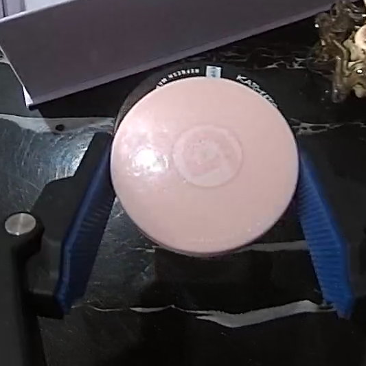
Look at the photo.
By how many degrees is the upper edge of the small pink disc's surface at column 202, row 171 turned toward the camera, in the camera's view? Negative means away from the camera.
-15
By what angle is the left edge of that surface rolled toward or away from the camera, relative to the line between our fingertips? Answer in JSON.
{"direction": "toward", "degrees": 1}
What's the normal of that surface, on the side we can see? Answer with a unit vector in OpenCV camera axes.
x=-0.02, y=-0.23, z=-0.97
